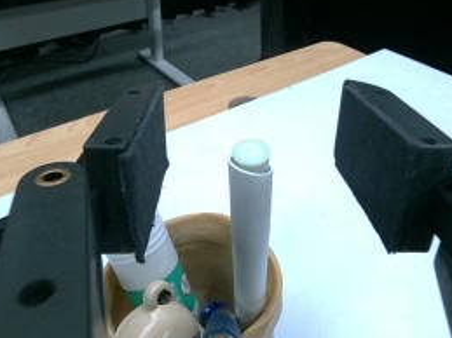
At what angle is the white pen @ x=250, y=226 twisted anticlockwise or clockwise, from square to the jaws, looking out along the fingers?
3 deg anticlockwise.

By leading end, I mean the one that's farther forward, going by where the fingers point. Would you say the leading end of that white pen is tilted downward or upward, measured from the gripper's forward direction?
Down.

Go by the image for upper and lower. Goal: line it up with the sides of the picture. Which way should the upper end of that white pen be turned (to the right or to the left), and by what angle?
0 deg.

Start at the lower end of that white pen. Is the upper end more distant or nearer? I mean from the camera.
Nearer.

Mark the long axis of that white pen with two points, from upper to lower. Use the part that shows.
x=249, y=140 and x=251, y=323

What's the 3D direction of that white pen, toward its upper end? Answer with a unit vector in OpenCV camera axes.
x=-0.05, y=-0.70, z=-0.71

